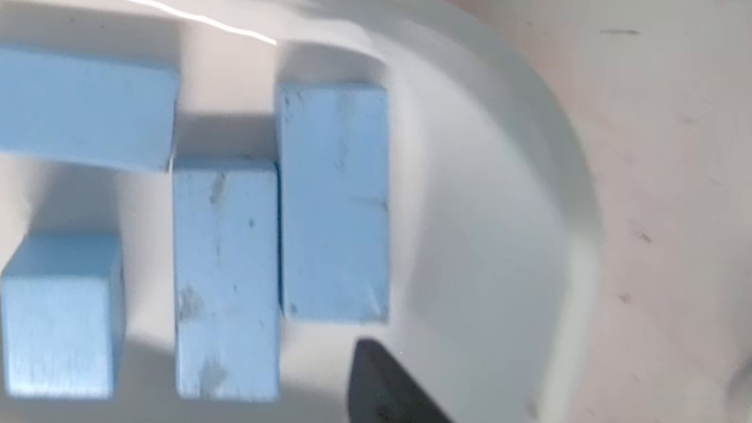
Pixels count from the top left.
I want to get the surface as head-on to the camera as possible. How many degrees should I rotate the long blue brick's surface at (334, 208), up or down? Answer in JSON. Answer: {"turn": "up", "degrees": 18}
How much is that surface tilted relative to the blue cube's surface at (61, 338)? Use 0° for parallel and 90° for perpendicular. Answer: 0 degrees
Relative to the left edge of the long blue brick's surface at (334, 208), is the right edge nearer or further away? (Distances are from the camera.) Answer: further away
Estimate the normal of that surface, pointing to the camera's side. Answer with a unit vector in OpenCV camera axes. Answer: x=0.28, y=0.30, z=-0.91
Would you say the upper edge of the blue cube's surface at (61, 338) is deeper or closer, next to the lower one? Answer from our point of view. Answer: closer
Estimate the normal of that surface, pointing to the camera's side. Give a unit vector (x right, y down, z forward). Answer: x=0.28, y=0.30, z=-0.91
